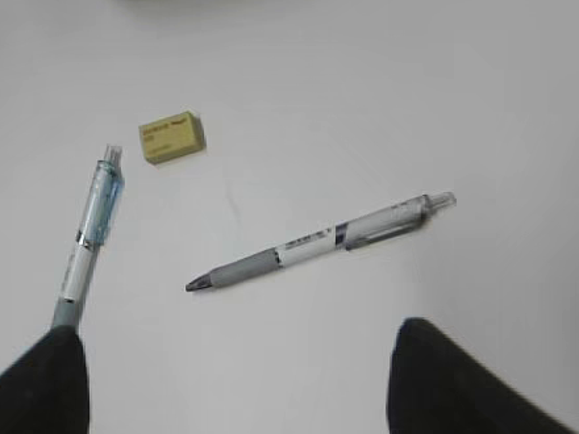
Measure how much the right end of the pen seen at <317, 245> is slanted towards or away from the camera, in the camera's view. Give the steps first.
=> Ends: right <456, 200>; left <185, 288>
Axis, left to right (right, down, forward): x=0.94, y=-0.32, z=-0.09
Result: Towards by 4°
